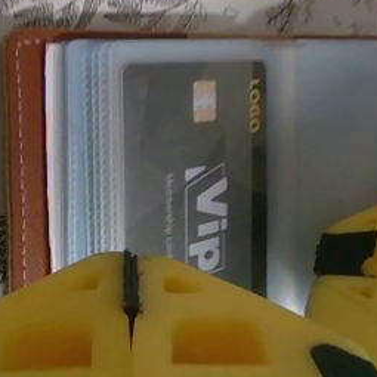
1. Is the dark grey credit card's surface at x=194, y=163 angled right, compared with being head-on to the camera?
yes
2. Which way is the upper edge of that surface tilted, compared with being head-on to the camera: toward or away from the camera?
toward the camera
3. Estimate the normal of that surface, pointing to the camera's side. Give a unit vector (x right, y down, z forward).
x=0.69, y=0.15, z=-0.71
